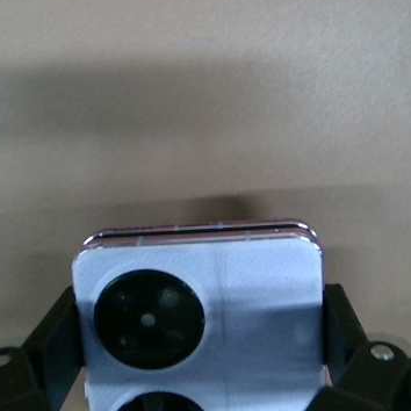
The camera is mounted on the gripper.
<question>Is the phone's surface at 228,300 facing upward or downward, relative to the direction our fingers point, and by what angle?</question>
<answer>0 deg</answer>
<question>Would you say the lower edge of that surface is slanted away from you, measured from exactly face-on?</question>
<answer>yes</answer>
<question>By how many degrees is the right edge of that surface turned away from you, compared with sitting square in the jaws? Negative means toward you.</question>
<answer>4</answer>
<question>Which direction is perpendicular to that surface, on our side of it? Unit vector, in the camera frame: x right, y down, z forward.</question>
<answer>x=0.01, y=0.28, z=-0.96</answer>
